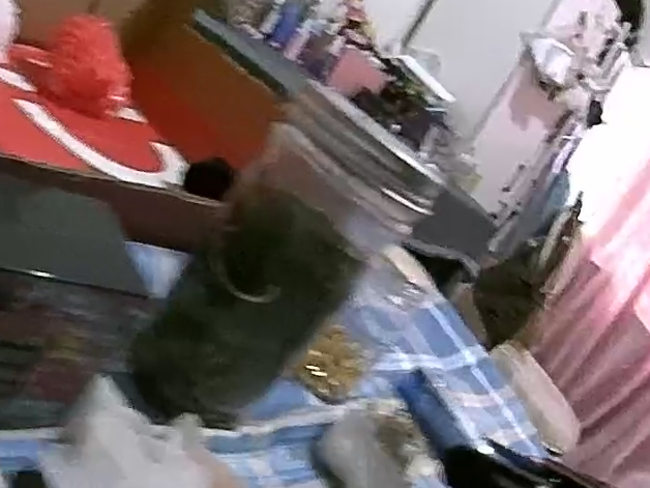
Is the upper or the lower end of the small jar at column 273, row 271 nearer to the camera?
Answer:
the upper end
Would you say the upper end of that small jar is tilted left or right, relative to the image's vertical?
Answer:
right
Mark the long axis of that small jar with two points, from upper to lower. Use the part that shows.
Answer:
column 376, row 120 and column 159, row 417
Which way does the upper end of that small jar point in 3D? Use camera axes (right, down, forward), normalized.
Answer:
[0.60, -0.77, -0.21]
